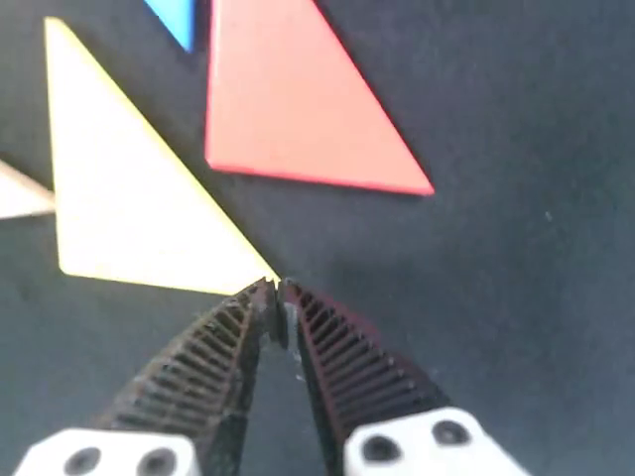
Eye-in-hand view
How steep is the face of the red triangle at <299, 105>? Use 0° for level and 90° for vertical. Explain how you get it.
Normal (right, down, forward): [0.15, 0.36, -0.92]
Up: [0.13, 0.38, -0.91]
Result: 2°.
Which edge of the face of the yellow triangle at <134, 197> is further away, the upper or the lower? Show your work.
Normal (right, down, forward): [0.13, 0.39, -0.91]
Result: Lower.
